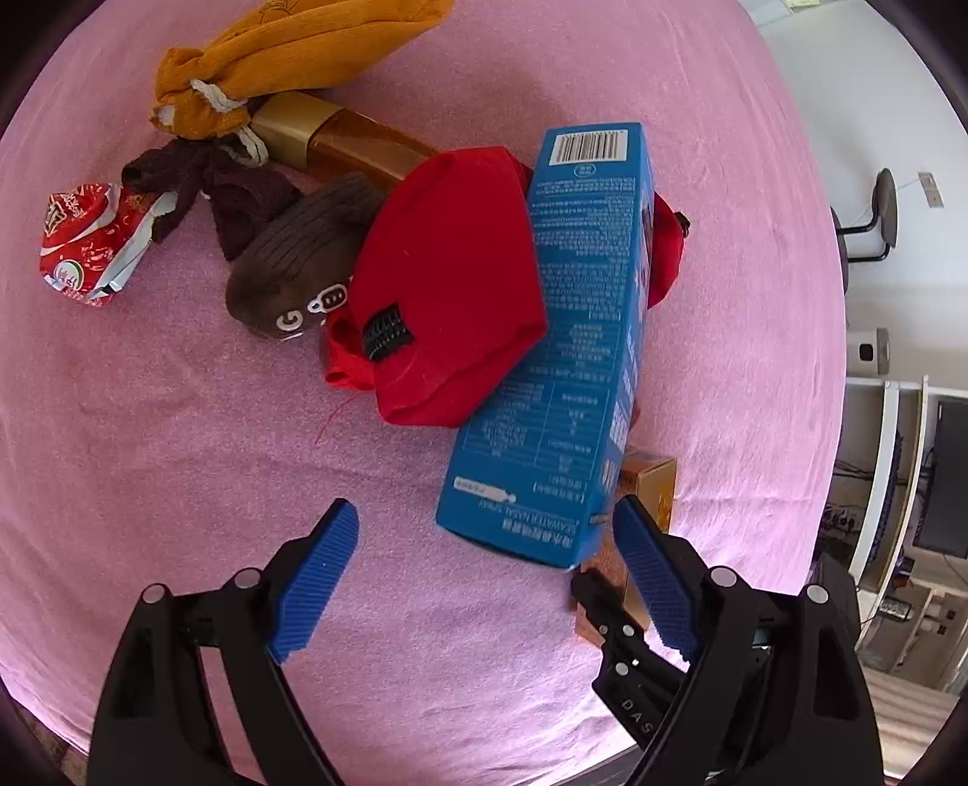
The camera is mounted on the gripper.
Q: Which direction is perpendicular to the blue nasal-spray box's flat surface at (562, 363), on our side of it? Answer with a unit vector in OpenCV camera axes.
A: (-0.45, -0.28, -0.85)
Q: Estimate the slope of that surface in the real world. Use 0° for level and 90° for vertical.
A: 51 degrees.
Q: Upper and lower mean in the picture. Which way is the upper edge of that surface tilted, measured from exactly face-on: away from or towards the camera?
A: Away.
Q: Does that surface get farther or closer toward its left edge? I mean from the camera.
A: Farther.
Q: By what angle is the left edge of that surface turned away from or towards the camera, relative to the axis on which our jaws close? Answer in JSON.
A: {"direction": "away", "degrees": 27}
